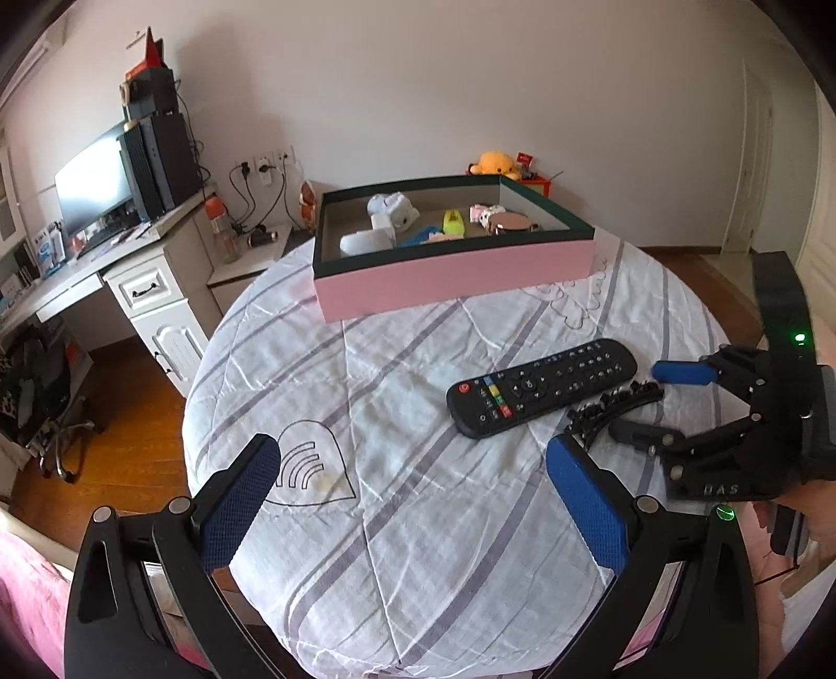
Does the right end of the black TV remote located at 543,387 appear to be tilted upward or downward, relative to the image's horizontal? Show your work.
Ends: right 632,351; left 451,418
Result: up
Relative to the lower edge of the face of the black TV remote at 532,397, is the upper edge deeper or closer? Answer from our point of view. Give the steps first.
Normal (right, down, forward): [-0.08, -0.73, -0.67]
Result: deeper
